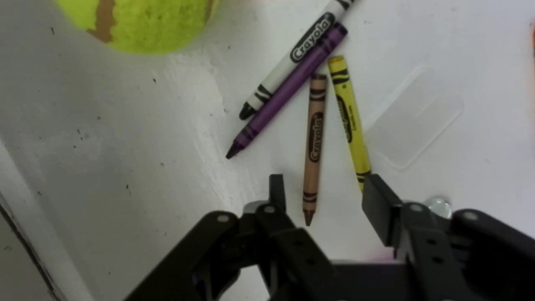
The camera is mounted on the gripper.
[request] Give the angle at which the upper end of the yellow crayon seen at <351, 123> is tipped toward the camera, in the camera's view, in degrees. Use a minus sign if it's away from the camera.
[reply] 18
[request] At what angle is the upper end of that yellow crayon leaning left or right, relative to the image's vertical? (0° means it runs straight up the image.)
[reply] 14 deg left
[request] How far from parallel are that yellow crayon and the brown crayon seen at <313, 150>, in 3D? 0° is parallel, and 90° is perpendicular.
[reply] 19 deg
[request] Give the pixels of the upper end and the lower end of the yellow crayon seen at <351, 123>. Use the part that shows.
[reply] <335, 56> and <368, 190>
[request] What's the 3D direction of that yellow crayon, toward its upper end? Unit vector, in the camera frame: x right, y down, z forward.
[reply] [-0.32, -0.90, -0.30]
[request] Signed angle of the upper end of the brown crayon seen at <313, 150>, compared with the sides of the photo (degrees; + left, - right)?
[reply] -4
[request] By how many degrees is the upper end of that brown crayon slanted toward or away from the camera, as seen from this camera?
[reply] 19 deg toward
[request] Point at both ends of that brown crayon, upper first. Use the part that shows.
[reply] <318, 74> and <308, 226>
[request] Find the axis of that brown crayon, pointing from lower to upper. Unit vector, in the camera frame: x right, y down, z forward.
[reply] [0.02, -0.95, -0.32]
